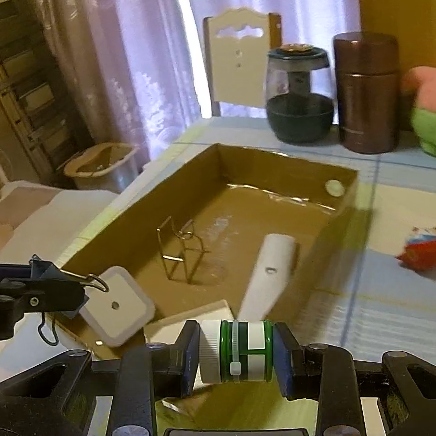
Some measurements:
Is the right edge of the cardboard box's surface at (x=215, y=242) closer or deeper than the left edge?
Closer
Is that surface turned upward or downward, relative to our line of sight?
Upward
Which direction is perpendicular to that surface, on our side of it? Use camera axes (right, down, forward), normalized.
(-0.15, -0.79, -0.60)
